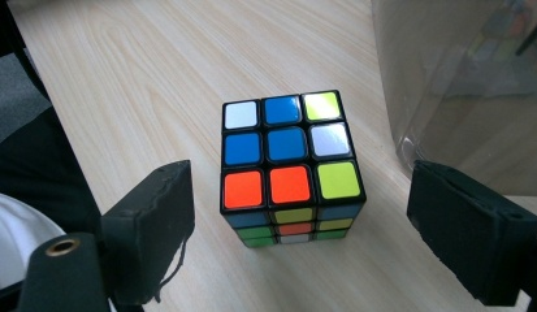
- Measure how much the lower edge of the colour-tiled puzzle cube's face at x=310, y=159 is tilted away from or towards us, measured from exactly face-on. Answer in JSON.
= {"direction": "towards", "degrees": 29}
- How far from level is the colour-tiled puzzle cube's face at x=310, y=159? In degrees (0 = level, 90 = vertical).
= 1 degree.
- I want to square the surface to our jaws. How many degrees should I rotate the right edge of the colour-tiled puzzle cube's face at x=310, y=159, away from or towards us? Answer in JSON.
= {"turn": "away", "degrees": 6}
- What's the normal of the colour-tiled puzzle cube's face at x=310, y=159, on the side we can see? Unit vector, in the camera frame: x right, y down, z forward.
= (-0.12, -0.49, -0.86)
